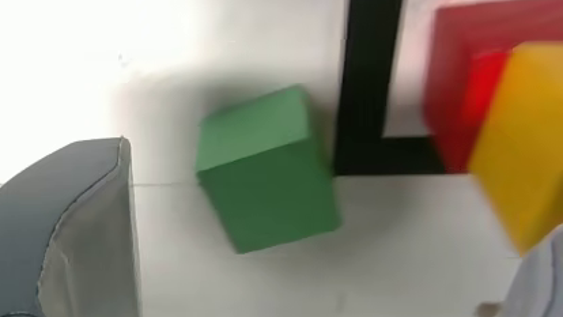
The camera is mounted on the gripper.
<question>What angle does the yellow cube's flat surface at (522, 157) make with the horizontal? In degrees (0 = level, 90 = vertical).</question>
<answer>88 deg.</answer>
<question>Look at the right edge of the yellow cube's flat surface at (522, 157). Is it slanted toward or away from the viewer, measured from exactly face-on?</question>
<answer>Toward.</answer>
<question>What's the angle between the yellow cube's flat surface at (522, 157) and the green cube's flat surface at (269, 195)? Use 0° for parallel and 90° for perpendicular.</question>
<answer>87 deg.</answer>
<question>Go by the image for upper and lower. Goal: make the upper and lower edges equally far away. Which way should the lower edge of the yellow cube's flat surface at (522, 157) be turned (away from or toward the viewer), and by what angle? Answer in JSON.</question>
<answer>{"turn": "away", "degrees": 4}</answer>
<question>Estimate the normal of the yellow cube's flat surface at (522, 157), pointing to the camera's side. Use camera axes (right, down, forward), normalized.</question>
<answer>[-0.99, -0.02, -0.11]</answer>
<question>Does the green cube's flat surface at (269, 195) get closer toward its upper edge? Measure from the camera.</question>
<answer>Yes.</answer>
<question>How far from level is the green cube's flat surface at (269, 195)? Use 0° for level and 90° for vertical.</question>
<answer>2 deg.</answer>
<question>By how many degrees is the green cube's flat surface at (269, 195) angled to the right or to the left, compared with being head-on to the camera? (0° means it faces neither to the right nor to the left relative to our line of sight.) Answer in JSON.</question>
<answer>{"direction": "none", "degrees": 0}</answer>
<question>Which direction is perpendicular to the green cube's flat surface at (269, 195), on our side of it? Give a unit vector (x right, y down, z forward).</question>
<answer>[0.03, 0.53, -0.85]</answer>
